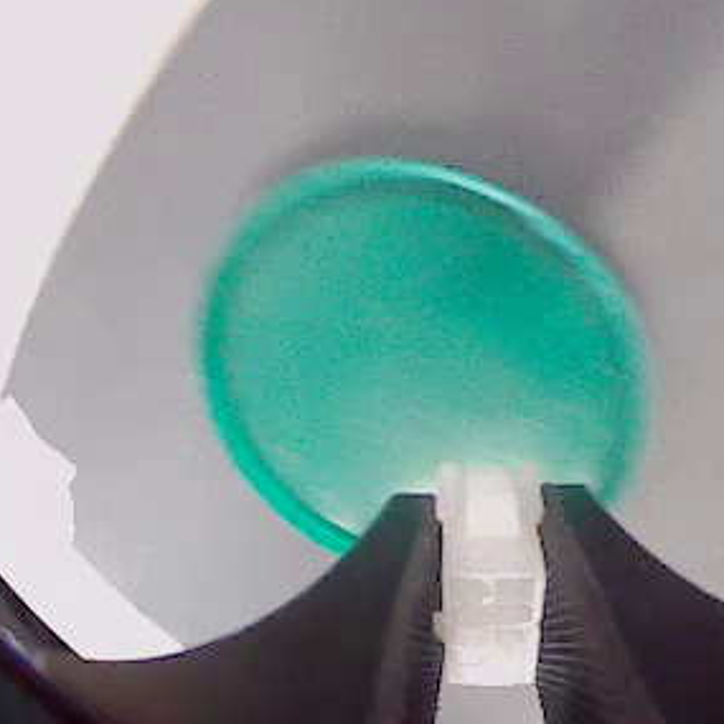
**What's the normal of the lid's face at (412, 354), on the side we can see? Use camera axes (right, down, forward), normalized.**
(-0.26, 0.27, -0.93)

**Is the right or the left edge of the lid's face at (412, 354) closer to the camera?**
right

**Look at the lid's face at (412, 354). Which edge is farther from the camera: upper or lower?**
lower

